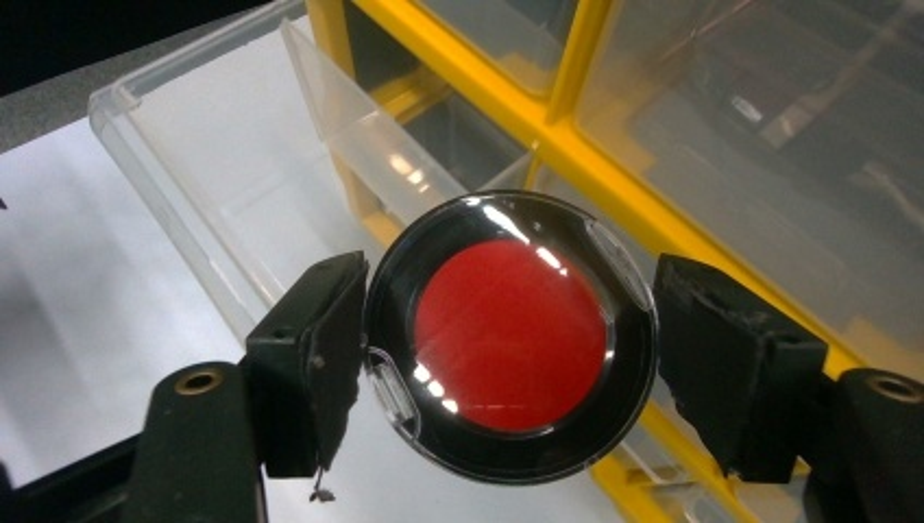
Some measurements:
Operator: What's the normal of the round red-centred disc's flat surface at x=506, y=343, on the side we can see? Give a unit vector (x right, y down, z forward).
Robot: (-0.02, -0.33, -0.94)
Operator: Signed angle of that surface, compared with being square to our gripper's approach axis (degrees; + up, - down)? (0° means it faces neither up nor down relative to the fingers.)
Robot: 37
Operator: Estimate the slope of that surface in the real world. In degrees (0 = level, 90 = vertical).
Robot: 8°
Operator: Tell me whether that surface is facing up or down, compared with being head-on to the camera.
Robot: up
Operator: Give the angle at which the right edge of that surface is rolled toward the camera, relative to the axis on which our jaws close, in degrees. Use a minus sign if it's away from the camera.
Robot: 2
